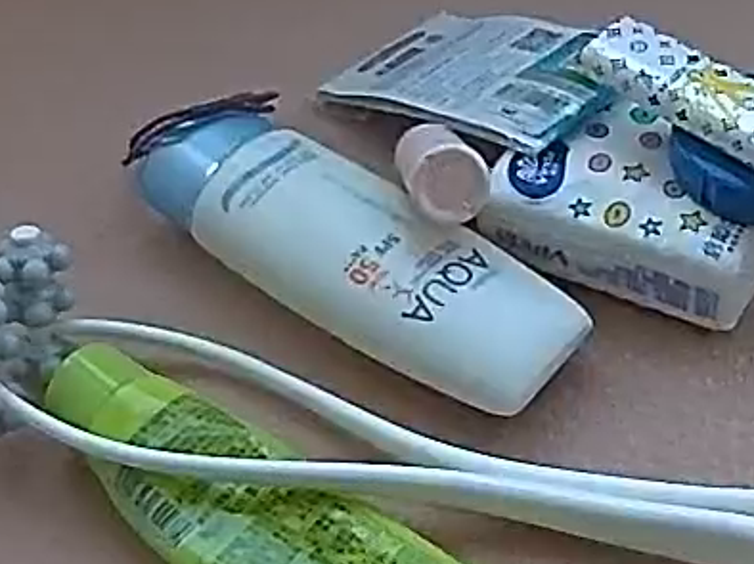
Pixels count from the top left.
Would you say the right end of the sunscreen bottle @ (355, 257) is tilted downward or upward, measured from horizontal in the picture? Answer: Down
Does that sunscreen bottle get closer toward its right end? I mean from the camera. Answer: Yep
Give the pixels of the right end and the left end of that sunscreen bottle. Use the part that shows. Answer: (560, 383) and (154, 128)
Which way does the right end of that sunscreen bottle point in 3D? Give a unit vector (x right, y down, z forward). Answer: x=0.72, y=0.45, z=-0.52
